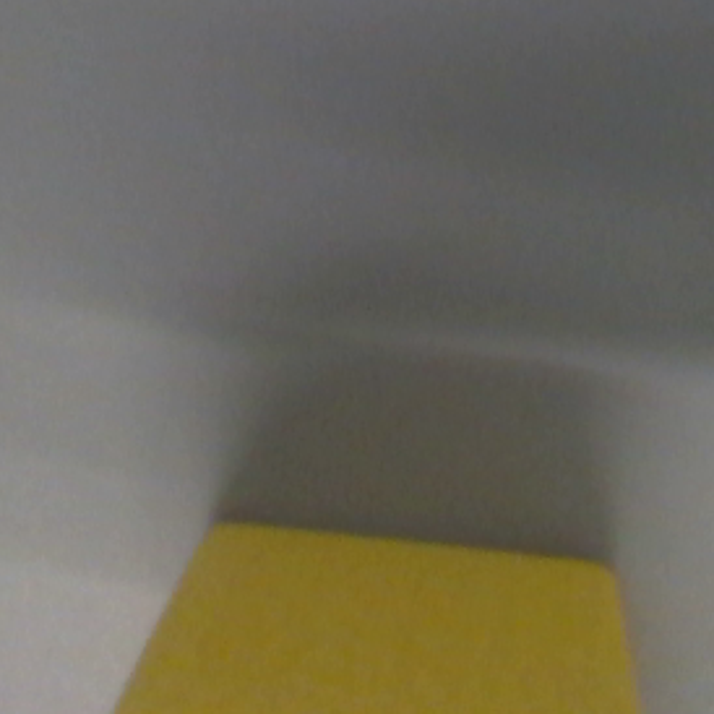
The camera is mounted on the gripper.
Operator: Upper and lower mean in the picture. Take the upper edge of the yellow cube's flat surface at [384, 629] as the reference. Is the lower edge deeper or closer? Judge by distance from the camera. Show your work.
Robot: Normal (right, down, forward): [0.08, -0.95, -0.29]
Result: Closer
